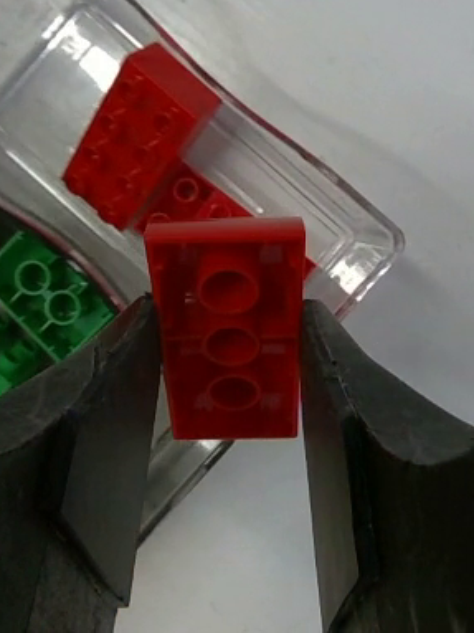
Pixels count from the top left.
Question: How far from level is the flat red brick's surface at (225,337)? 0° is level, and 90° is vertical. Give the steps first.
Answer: Normal (right, down, forward): x=-0.03, y=0.62, z=-0.78
Up: x=-0.06, y=0.19, z=-0.98
Result: 28 degrees

